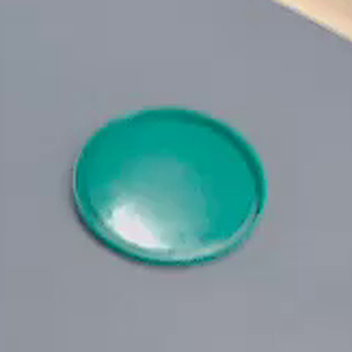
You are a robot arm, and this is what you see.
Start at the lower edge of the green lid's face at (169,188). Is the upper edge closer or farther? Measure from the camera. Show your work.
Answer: Normal (right, down, forward): x=0.12, y=-0.57, z=-0.81
Result: Farther
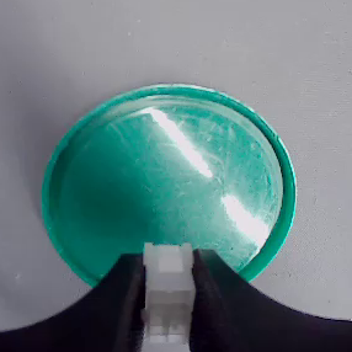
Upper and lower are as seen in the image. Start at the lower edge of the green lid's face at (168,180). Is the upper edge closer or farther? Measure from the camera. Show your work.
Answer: Normal (right, down, forward): x=0.08, y=0.21, z=-0.97
Result: Closer
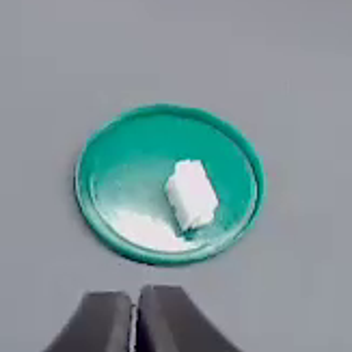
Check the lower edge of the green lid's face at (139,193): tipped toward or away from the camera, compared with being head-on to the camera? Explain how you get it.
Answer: Normal (right, down, forward): x=0.18, y=-0.48, z=-0.86
Result: Toward
